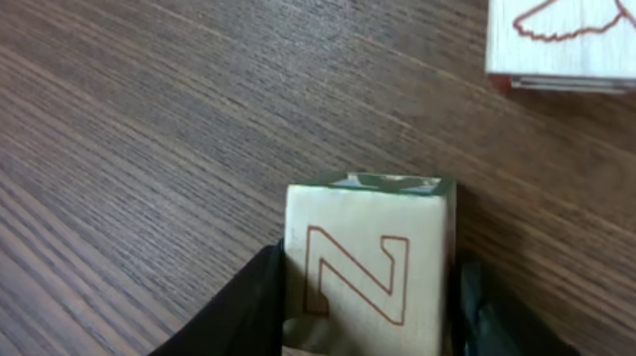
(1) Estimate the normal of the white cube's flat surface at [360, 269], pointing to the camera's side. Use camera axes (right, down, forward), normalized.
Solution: [-0.30, 0.09, -0.95]
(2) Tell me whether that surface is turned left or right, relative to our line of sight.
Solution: left
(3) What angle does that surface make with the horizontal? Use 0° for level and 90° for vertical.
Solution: 7°
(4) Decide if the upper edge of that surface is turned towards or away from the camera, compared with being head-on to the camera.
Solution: towards
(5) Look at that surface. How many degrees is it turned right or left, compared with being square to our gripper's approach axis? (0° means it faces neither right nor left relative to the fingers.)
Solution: left by 12°
